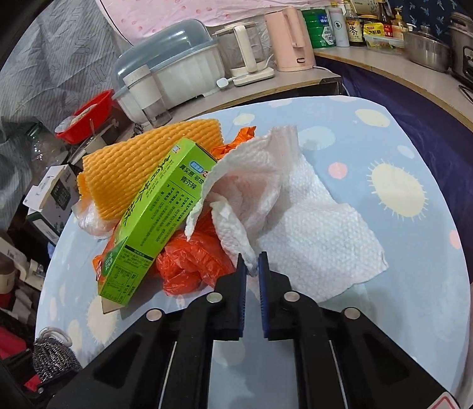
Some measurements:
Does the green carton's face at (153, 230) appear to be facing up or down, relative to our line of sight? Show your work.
Normal (right, down, forward): x=0.42, y=0.39, z=-0.82
Result: Down

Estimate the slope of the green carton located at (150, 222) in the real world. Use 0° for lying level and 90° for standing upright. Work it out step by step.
Ends: upper (200, 146); lower (111, 302)
Axis, lower to upper (right, down, forward): x=0.59, y=-0.81, z=-0.04
Up: x=-0.32, y=-0.60, z=-0.74
Result: 19°

